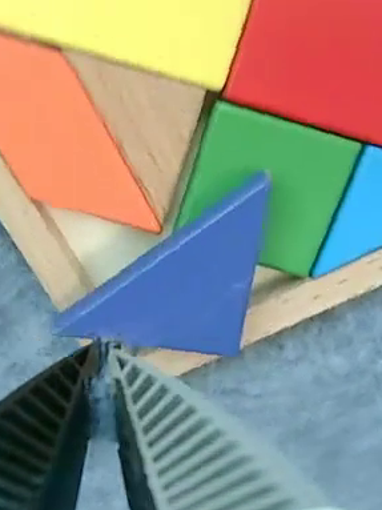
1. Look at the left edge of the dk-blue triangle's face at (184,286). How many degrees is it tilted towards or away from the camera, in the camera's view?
2 deg towards.
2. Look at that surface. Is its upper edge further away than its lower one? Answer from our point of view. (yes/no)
No.
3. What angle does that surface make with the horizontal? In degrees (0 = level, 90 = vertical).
4 deg.
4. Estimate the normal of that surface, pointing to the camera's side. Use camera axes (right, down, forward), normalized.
x=0.04, y=0.37, z=-0.93
